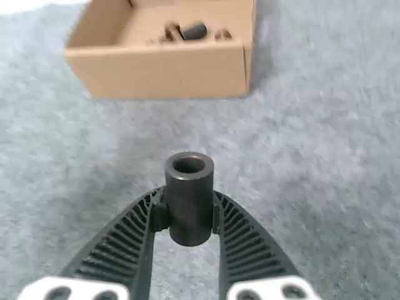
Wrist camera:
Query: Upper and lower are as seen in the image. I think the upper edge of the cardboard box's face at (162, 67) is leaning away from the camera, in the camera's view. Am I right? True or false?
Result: False.
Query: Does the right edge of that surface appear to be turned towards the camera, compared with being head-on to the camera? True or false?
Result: True.
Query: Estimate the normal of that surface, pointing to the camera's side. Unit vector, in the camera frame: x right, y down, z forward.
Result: (-0.16, 0.85, -0.50)
